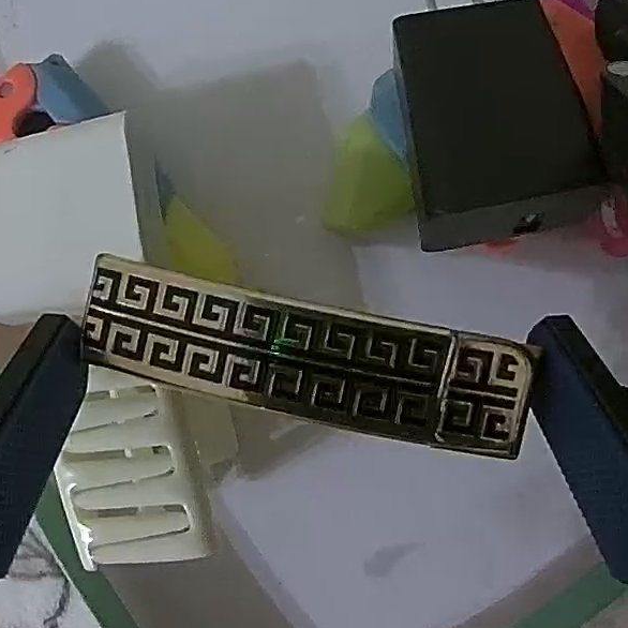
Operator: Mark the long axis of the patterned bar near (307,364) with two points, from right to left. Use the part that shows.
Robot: (533,407) and (84,303)
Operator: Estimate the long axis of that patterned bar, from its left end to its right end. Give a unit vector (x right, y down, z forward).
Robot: [0.97, 0.22, -0.09]
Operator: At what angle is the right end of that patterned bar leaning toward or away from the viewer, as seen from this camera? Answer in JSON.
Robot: {"direction": "toward", "degrees": 5}
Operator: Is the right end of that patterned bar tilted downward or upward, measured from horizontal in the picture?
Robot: Down
